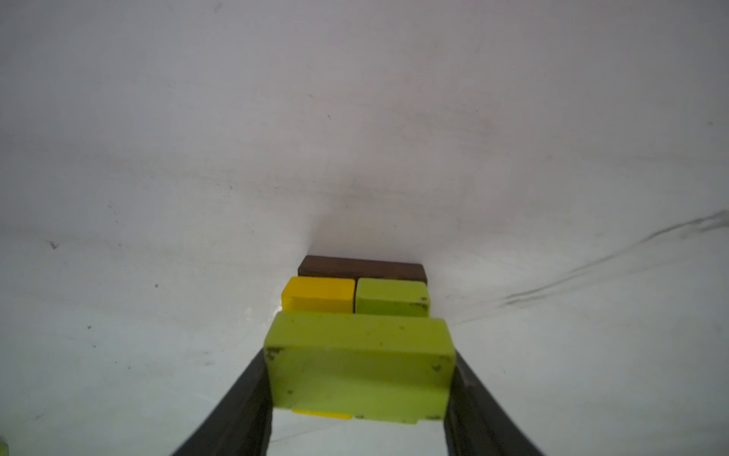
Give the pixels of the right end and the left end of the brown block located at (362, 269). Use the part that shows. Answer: (426, 273) and (298, 265)
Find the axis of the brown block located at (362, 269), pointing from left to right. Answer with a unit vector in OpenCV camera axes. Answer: x=1.00, y=0.05, z=0.01
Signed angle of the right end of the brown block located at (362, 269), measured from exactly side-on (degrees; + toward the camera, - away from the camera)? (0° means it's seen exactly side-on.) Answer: -1
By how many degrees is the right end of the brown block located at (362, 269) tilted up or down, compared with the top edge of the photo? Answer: 4 degrees down.
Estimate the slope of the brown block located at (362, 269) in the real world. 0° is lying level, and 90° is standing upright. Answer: 4 degrees.
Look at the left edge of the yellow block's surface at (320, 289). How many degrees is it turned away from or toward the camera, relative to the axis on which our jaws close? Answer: 3 degrees away.
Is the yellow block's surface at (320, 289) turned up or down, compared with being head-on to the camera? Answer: Up.
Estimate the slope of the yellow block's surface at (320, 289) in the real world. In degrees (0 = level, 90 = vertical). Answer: 81 degrees.
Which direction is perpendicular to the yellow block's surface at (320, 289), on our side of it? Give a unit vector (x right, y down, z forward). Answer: x=-0.04, y=-0.89, z=-0.46
